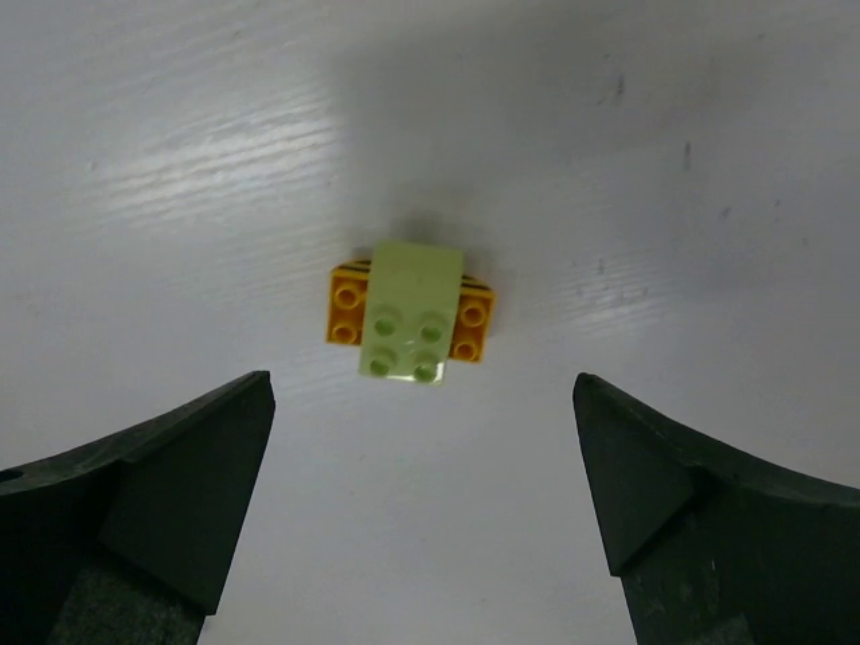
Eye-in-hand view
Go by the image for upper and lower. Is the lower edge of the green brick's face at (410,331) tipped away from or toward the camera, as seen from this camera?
Away from the camera
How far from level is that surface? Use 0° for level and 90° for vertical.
6°
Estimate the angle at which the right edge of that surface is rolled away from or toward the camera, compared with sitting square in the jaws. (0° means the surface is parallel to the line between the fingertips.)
Away from the camera by 4°
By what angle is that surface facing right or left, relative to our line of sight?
0°
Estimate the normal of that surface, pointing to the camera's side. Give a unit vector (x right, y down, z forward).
x=0.03, y=0.38, z=-0.92
